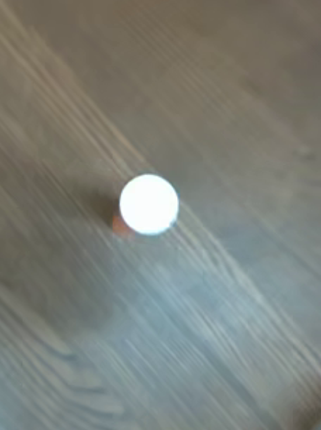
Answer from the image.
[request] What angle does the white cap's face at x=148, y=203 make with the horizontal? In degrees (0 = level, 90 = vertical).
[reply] 6 degrees.
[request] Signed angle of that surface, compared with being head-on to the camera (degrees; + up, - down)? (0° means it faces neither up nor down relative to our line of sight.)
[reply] 0
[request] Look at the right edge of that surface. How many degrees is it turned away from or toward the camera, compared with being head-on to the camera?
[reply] Away from the camera by 8 degrees.
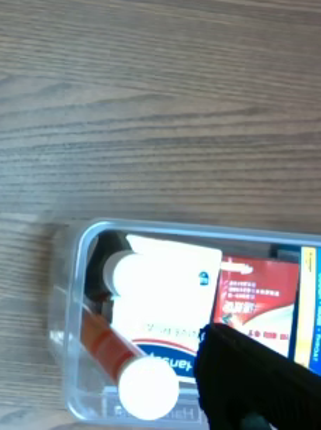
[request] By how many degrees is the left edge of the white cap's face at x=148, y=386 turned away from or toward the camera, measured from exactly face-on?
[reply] Toward the camera by 23 degrees.
